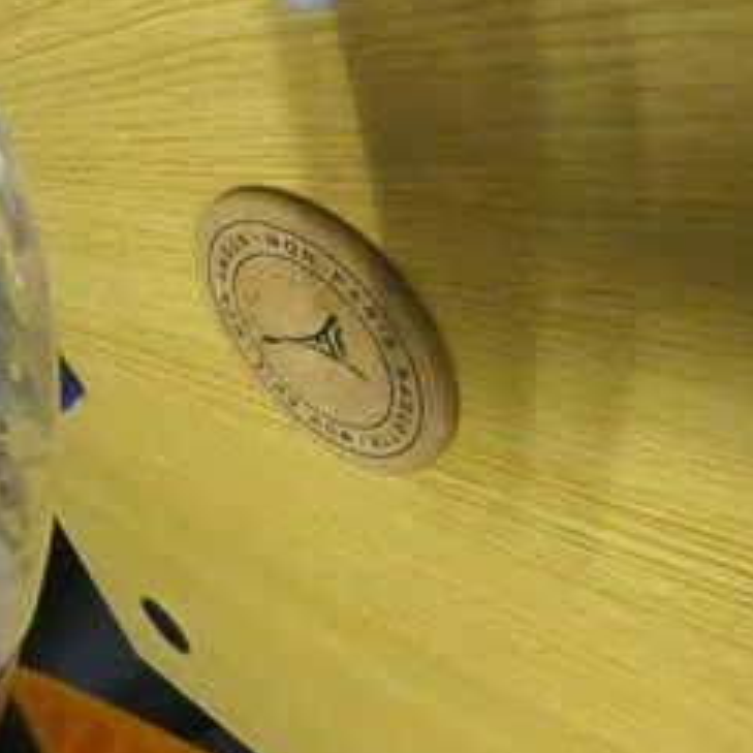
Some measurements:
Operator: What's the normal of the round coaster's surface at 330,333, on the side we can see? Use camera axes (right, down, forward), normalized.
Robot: x=-0.62, y=0.60, z=-0.51
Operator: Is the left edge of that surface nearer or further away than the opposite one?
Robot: further away
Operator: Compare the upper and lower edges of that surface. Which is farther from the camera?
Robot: lower
